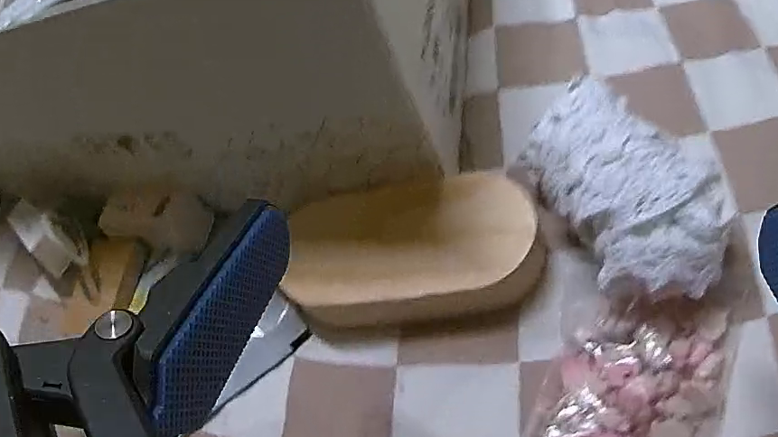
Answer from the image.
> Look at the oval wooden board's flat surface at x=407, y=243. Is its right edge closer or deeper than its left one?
Closer
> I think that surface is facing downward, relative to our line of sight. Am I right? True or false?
False
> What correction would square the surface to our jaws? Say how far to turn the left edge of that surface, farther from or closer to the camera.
Turn it closer to the camera by 9 degrees
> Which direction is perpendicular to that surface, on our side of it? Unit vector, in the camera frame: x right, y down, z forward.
(-0.34, -0.47, -0.82)
